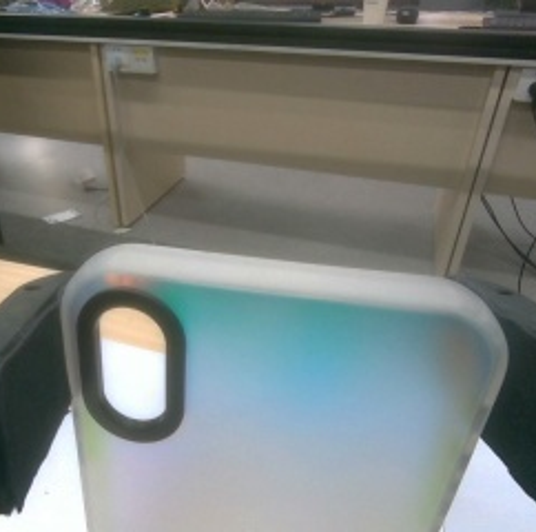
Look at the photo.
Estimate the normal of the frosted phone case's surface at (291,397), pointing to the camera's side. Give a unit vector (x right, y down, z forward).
x=-0.01, y=0.41, z=-0.91
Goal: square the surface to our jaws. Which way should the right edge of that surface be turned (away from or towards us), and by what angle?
Turn it away from us by 6 degrees
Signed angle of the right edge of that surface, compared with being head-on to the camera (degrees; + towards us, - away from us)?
-2
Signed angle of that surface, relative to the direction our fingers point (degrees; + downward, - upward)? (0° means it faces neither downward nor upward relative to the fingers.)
6
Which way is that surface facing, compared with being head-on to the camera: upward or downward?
Downward
